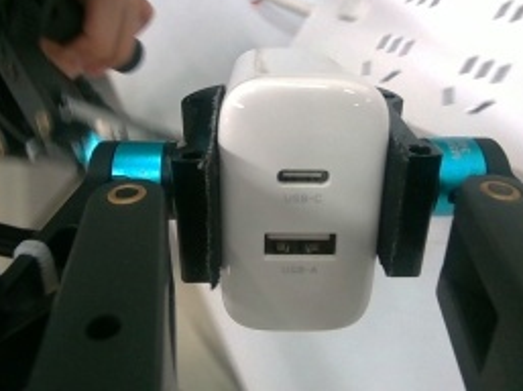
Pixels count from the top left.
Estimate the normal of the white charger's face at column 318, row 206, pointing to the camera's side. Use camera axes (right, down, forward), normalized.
[0.00, 0.41, -0.91]
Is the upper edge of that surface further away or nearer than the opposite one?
nearer
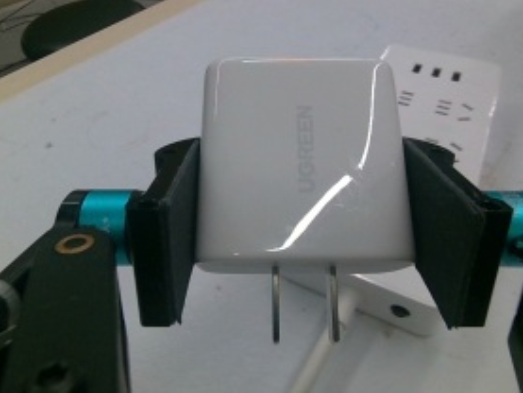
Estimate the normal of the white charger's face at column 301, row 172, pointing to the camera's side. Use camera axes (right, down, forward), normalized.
[-0.01, -0.27, -0.96]
